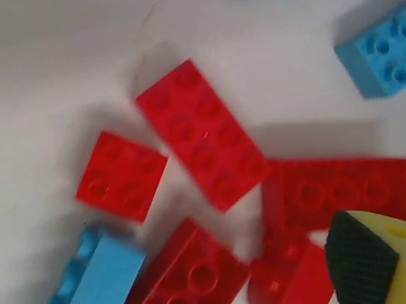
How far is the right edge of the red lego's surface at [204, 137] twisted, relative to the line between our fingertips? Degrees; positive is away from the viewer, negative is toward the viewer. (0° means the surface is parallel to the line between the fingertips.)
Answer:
7
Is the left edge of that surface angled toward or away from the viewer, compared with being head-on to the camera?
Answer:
Toward
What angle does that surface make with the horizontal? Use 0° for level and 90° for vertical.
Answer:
3°
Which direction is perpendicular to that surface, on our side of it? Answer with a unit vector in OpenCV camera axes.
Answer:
[0.24, 0.11, -0.97]
